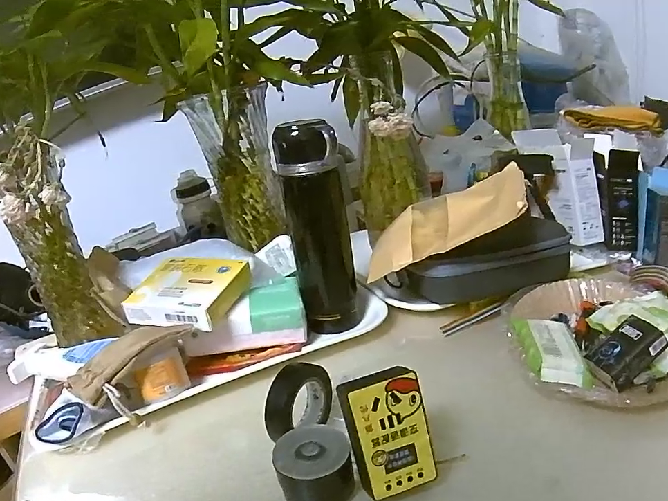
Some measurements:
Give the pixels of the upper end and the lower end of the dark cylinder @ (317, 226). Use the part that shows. (297, 121) and (335, 333)
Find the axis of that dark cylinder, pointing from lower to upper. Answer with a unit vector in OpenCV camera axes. (-0.14, -0.93, -0.34)
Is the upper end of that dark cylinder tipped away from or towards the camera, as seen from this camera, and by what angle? 18 degrees towards.
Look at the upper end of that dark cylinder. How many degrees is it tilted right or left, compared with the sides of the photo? 10 degrees left.
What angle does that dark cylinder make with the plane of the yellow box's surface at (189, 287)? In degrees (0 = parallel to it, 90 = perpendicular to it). 80 degrees.
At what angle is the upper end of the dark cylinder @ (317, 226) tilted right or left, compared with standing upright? 1 degree right.
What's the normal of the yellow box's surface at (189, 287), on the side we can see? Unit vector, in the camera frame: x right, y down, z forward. (-0.08, -0.87, -0.48)
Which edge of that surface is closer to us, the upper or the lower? Lower.
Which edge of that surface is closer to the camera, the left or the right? Right.
